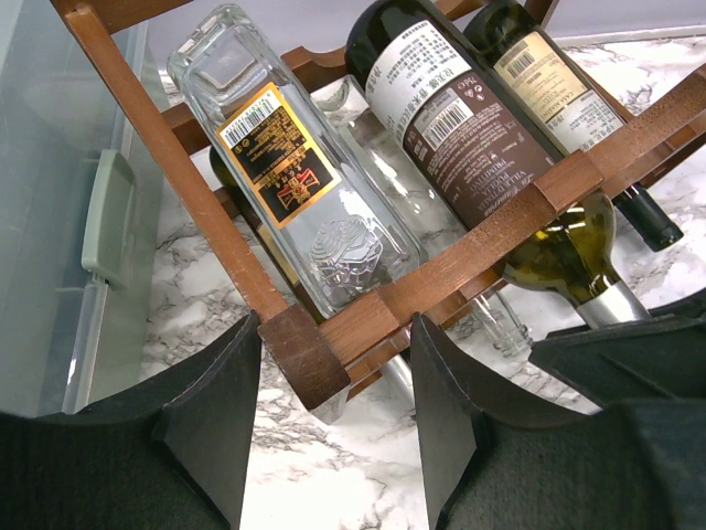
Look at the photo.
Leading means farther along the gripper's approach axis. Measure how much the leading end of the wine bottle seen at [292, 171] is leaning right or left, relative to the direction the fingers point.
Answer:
left by 35 degrees
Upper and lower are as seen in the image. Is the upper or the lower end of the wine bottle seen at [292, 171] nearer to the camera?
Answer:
the lower end
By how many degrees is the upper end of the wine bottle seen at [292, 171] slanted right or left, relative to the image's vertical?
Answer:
left by 33 degrees
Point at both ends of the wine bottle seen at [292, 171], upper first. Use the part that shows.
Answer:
[195, 23] and [373, 296]
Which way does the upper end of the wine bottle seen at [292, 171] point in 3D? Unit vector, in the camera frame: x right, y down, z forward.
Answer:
[-0.53, -0.82, 0.22]
